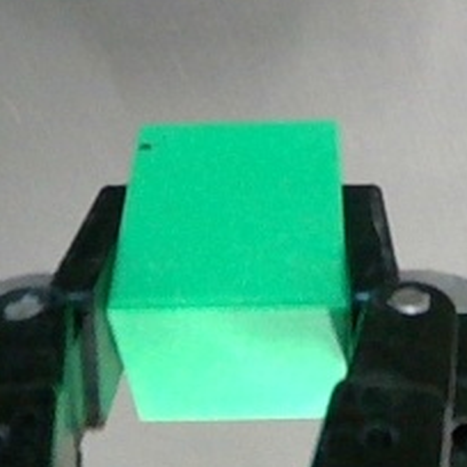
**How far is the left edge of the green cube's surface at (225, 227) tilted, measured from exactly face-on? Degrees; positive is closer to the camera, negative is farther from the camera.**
-4

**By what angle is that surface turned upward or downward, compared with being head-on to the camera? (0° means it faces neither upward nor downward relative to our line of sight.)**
Up by 33°

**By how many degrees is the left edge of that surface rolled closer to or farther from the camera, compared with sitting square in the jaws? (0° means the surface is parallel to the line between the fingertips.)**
Closer by 1°

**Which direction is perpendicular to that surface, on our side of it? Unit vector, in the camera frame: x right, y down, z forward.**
(-0.06, -0.54, -0.84)

